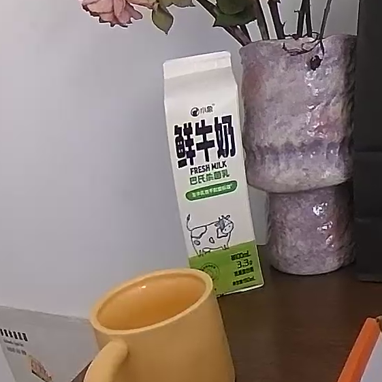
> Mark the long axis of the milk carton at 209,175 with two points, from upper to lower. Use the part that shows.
202,54 and 228,295
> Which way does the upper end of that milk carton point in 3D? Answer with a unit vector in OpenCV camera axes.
(-0.16, -0.97, -0.16)
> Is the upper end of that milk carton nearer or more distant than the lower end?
Nearer.
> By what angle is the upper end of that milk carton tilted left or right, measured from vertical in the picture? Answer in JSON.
{"direction": "left", "degrees": 6}
